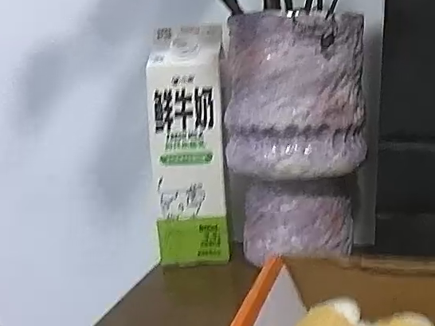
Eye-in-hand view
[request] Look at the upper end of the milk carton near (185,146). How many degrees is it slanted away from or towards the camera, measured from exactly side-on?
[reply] 8 degrees towards.
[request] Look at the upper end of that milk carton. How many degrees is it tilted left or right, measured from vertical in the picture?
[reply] 4 degrees left.
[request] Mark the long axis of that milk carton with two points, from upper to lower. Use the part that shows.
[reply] (181,26) and (197,266)
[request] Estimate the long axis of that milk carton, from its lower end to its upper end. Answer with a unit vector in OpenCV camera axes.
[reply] (-0.08, -0.98, -0.17)
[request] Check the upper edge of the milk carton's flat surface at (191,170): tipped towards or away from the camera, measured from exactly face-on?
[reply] Towards.
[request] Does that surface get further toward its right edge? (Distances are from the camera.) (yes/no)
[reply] No.
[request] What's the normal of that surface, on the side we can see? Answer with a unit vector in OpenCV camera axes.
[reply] (-0.10, 0.19, -0.98)
